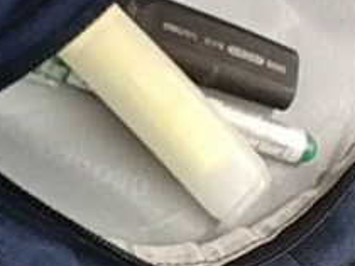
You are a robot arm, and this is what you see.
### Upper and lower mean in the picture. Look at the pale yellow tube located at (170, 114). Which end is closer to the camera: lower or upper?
The upper end.

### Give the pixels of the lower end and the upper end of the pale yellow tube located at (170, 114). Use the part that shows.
(253, 205) and (83, 26)

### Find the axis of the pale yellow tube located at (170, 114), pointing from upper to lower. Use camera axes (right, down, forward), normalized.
(0.69, 0.71, 0.18)

